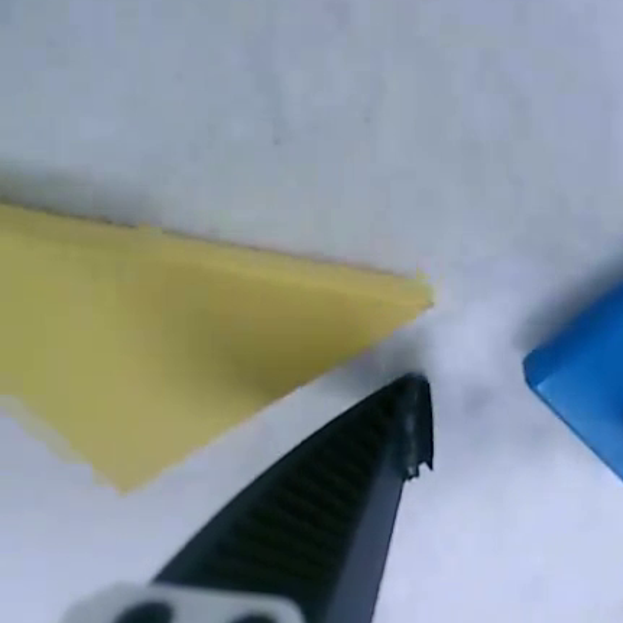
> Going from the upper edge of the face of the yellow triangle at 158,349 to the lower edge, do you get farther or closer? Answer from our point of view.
Farther.
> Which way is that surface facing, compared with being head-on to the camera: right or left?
Left.
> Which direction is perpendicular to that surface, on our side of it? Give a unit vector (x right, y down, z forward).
x=-0.22, y=0.45, z=-0.87
